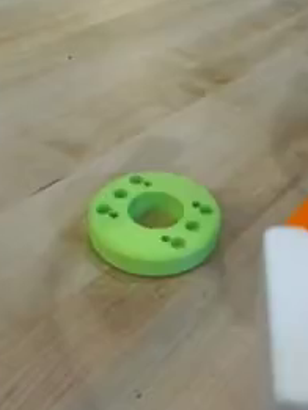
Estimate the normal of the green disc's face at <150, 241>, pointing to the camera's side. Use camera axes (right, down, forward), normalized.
(0.04, -0.74, -0.67)
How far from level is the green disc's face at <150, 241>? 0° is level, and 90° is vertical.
0°
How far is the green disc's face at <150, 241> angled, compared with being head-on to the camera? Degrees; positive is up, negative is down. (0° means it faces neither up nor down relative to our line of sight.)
45
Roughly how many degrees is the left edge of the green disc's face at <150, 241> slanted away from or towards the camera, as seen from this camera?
3° towards
